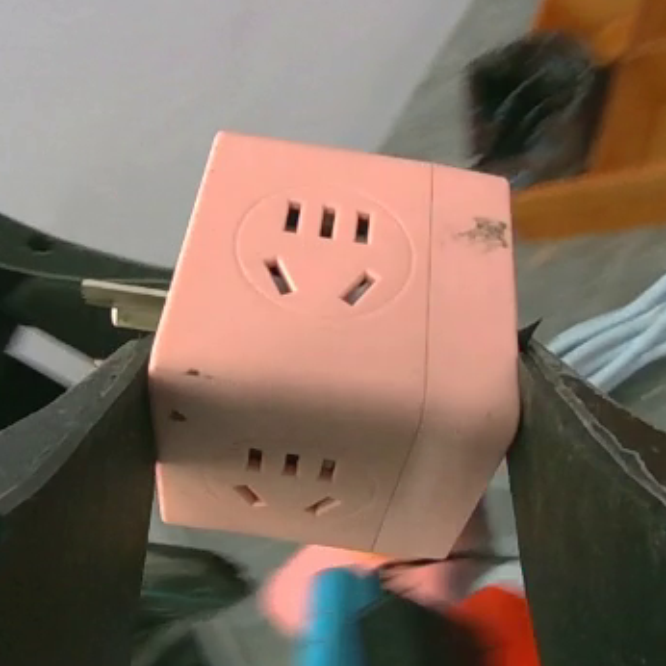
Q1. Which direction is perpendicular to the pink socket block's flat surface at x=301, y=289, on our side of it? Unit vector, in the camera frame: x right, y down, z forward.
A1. (0.12, -0.57, -0.82)

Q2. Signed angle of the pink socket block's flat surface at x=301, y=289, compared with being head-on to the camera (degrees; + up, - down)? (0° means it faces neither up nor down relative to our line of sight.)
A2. 38

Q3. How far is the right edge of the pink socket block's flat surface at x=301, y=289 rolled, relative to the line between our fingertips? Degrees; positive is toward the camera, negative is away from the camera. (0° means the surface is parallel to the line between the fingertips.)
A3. -8

